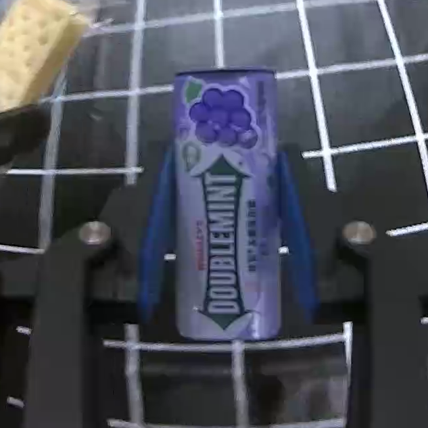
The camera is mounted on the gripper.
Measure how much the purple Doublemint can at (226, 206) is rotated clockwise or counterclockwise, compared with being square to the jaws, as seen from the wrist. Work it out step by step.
Ends: upper (226, 69); lower (225, 340)
Axis, lower to upper (right, down, forward): [0.00, -0.99, -0.14]
Fingers: [0.02, -0.61, 0.79]
Result: 0°
